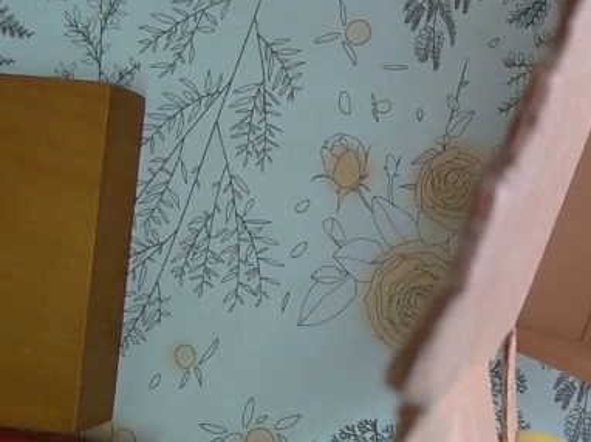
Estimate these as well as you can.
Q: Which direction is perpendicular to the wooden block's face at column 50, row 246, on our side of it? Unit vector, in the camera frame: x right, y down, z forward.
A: x=-0.38, y=-0.05, z=-0.92
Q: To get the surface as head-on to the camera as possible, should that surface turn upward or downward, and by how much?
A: Turn it 1° downward.
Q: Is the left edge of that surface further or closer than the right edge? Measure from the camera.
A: Further.
